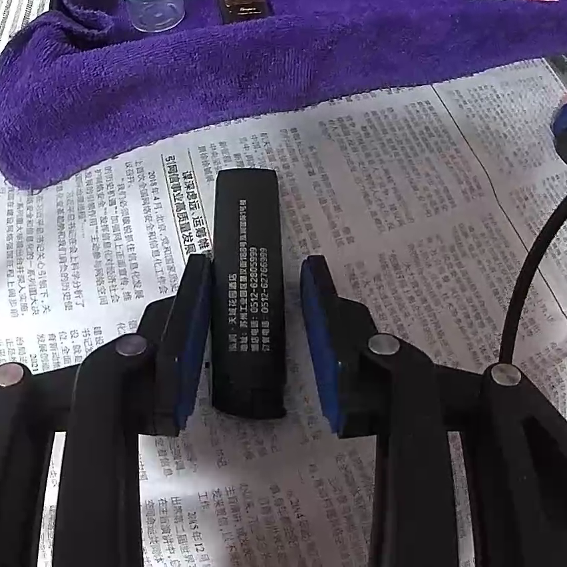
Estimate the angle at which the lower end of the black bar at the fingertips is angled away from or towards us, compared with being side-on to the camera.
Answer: Towards by 14 degrees
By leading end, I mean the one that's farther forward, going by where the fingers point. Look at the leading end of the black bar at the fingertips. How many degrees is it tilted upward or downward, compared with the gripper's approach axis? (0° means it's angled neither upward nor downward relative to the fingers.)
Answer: Up by 43 degrees
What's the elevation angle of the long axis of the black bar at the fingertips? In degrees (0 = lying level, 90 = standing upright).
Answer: 1 degree
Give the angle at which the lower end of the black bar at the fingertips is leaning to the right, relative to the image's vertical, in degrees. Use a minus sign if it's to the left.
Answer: 0
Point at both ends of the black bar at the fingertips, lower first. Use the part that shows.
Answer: <248, 419> and <250, 168>
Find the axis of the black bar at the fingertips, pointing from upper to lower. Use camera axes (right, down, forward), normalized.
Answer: (0.02, 0.97, -0.25)
